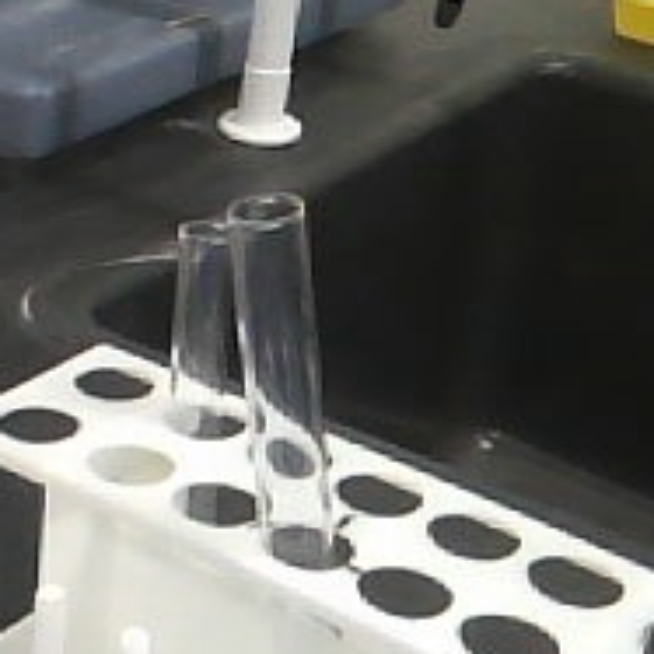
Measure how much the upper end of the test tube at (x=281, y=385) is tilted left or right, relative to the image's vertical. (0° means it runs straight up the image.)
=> 7° left
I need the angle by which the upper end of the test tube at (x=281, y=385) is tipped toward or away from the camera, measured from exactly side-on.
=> 32° toward
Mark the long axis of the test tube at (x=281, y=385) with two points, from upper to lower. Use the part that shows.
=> (x=259, y=195) and (x=302, y=570)
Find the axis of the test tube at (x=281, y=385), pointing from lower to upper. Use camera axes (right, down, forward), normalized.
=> (-0.09, -0.86, -0.50)
